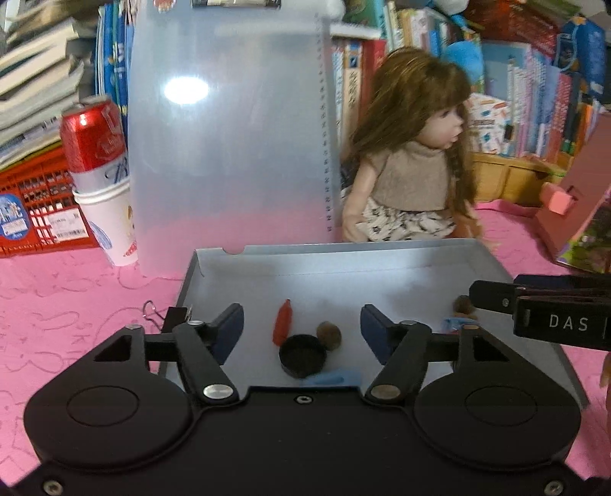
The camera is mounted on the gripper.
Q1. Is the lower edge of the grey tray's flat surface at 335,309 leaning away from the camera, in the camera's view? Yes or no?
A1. no

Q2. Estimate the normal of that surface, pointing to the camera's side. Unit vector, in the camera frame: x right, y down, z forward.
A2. (0.04, -0.78, -0.62)

